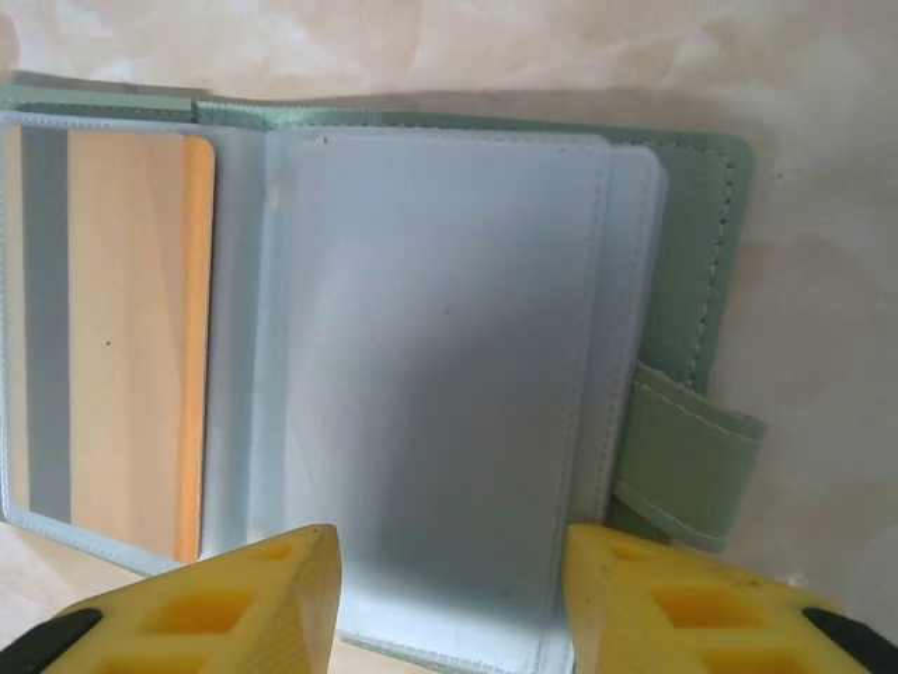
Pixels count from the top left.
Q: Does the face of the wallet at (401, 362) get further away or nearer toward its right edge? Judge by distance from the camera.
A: nearer
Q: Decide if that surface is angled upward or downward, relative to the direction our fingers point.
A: up
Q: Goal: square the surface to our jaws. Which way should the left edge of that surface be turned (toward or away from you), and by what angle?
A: turn it toward me by 17°
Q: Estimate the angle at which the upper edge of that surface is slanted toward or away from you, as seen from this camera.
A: toward by 11°
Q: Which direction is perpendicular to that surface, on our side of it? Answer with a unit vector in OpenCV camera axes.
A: (-0.28, 0.14, -0.95)
